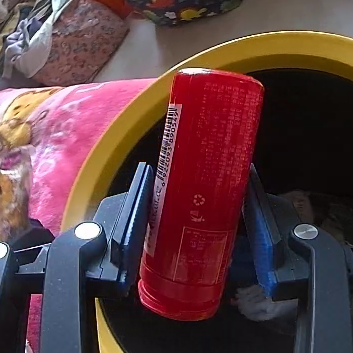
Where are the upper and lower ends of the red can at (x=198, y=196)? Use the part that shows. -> (x=217, y=69) and (x=177, y=320)
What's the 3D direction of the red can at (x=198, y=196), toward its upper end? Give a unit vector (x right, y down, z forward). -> (0.15, -0.98, -0.16)
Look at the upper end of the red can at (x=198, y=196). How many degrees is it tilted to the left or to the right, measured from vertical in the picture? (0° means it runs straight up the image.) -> 9 deg to the right
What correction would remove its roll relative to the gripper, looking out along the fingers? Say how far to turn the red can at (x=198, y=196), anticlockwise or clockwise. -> turn it 9 deg anticlockwise
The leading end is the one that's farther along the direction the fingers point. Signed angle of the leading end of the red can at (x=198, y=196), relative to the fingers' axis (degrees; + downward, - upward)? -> -69
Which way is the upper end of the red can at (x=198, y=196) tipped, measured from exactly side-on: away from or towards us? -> towards us
